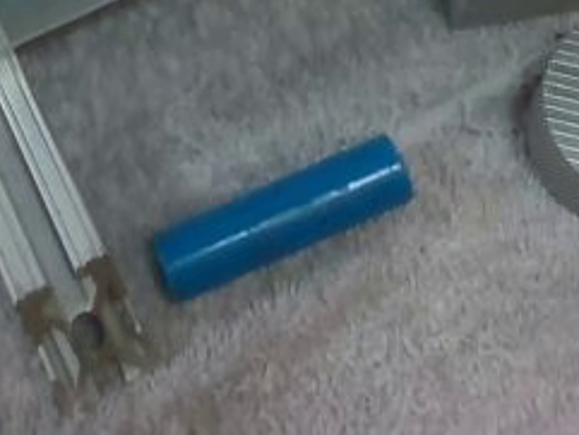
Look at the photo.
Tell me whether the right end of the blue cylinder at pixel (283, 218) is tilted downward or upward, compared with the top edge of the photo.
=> up
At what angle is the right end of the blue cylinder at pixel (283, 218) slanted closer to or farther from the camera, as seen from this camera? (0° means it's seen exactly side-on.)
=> farther by 7 degrees
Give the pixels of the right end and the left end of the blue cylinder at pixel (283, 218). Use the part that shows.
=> (404, 164) and (160, 273)
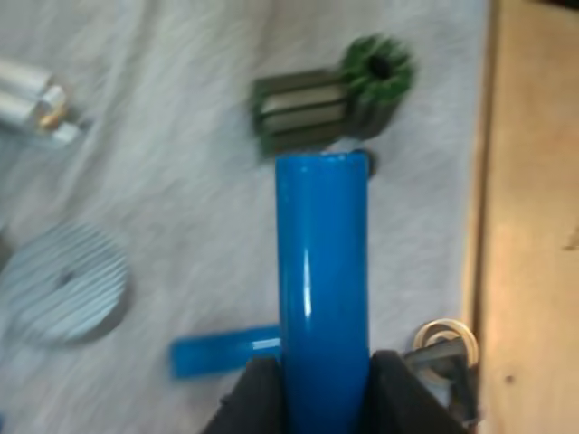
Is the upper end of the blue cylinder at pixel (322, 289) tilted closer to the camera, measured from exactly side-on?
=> yes
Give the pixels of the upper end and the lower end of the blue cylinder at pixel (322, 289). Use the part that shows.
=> (319, 154) and (326, 433)
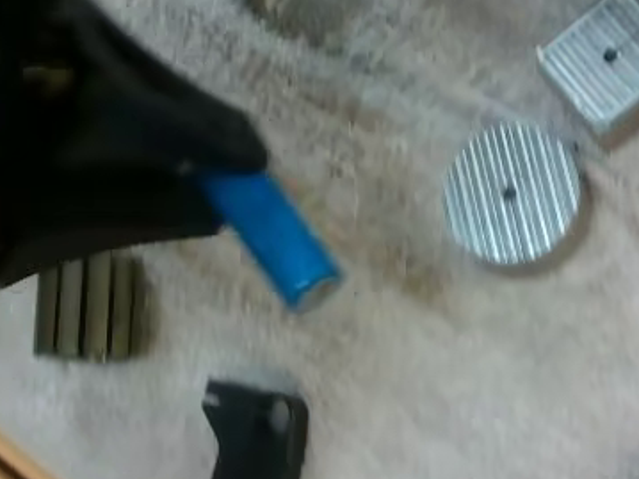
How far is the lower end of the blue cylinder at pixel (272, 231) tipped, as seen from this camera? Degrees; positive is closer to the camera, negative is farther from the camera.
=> 29
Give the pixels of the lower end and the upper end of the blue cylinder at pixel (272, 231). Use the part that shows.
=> (325, 298) and (218, 163)
